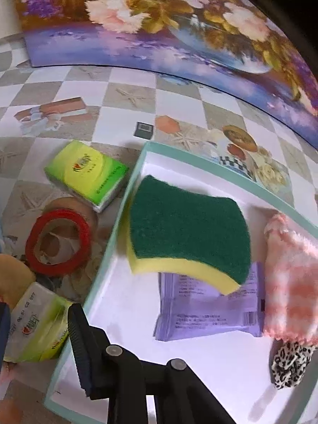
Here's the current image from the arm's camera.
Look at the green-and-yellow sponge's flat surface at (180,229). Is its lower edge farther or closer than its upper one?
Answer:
closer
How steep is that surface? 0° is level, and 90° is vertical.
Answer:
11 degrees
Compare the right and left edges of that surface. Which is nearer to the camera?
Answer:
the left edge
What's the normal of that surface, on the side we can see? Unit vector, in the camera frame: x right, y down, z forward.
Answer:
(0.22, -0.58, -0.78)
